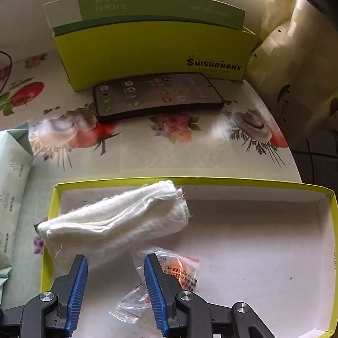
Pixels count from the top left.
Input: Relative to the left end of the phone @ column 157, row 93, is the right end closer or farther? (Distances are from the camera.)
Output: Farther.
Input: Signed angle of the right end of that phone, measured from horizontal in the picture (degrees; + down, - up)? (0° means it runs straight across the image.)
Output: -7
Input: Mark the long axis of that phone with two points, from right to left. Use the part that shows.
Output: column 222, row 90 and column 93, row 105
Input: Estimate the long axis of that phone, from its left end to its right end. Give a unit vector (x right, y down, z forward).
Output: (0.96, -0.17, 0.20)
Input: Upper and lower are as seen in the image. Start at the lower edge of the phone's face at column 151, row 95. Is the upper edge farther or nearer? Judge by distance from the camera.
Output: Farther.
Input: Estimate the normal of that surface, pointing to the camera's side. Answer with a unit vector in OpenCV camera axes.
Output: (0.09, -0.51, -0.86)
